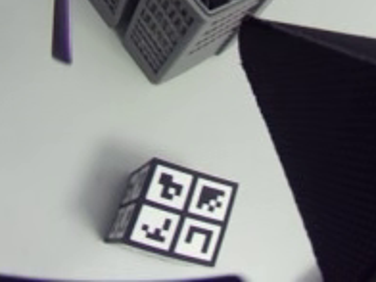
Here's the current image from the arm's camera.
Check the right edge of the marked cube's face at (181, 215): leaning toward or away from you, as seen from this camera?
away

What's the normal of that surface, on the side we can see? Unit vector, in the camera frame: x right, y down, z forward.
[0.32, -0.24, -0.92]

